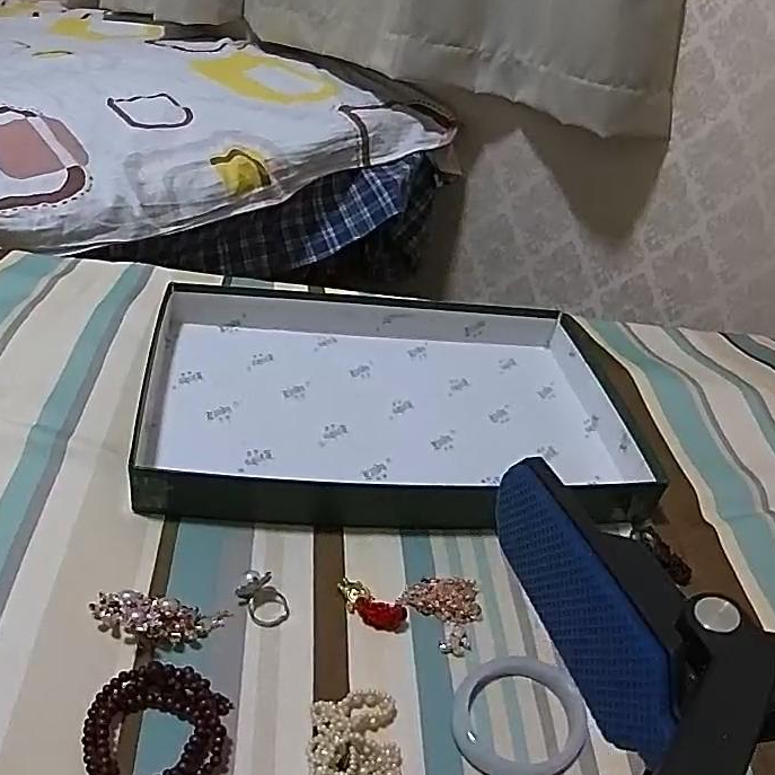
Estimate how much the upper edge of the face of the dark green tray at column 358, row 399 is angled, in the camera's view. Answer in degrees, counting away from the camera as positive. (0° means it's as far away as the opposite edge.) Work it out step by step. Normal (right, down, forward): (0.20, -0.79, -0.57)
Result: 53
